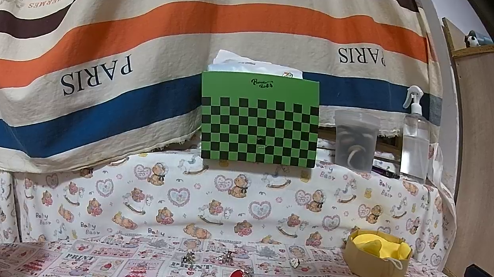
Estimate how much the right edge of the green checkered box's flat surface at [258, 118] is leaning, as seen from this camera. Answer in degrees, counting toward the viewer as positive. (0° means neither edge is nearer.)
-7
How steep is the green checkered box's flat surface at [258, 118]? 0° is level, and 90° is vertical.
87 degrees
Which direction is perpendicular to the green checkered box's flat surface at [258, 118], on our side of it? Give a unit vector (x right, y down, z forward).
x=0.07, y=0.07, z=-1.00
